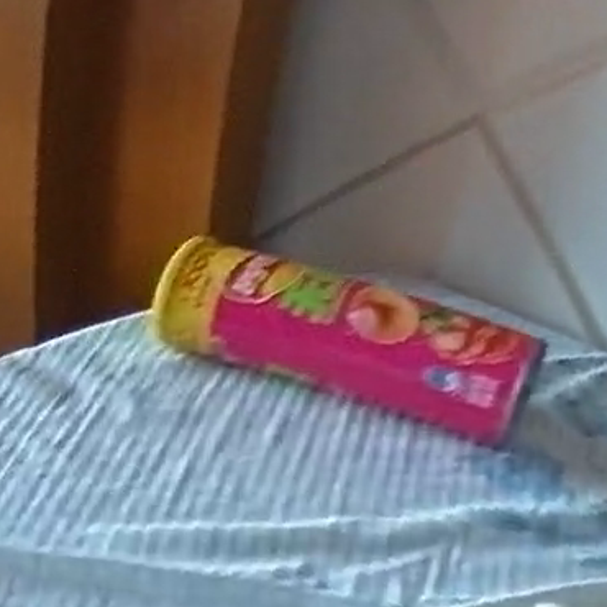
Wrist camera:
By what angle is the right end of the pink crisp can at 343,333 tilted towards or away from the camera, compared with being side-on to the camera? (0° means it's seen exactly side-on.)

15 degrees towards

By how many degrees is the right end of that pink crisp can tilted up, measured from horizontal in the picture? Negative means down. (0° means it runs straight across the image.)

-18

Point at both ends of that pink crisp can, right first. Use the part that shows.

524,397 and 159,281

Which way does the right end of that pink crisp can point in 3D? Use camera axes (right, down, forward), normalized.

(0.90, 0.31, -0.30)

